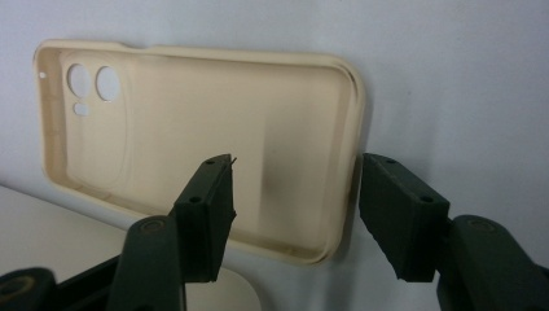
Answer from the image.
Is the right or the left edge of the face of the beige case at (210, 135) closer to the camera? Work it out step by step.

Normal (right, down, forward): [-0.35, 0.17, -0.92]
Result: Right

